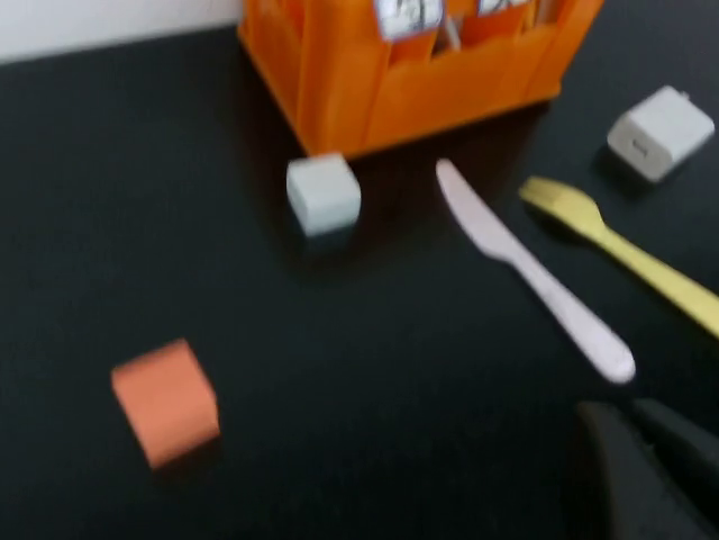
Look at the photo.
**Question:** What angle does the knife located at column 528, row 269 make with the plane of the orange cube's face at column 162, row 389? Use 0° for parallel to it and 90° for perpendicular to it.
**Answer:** 2 degrees

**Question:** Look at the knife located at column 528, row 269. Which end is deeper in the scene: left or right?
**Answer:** the left end

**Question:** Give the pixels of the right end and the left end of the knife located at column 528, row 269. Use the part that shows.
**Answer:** column 635, row 375 and column 430, row 170

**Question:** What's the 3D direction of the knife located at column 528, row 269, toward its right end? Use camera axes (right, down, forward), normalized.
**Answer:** [0.61, 0.70, -0.37]

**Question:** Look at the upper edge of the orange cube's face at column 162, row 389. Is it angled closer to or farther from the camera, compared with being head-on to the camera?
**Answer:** farther from the camera

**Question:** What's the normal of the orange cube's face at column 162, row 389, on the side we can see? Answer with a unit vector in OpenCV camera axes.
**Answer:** [0.14, -0.53, -0.84]

